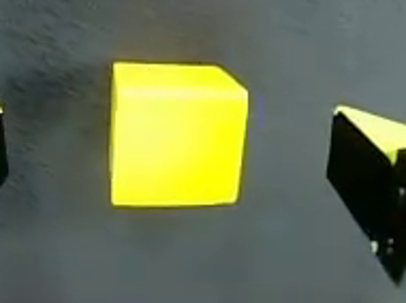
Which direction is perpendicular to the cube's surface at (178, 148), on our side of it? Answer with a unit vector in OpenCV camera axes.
[0.19, 0.43, -0.88]
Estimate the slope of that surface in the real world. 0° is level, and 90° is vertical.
4°
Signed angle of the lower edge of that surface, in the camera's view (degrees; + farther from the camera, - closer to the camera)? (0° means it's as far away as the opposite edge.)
26
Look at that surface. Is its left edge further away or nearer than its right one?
nearer
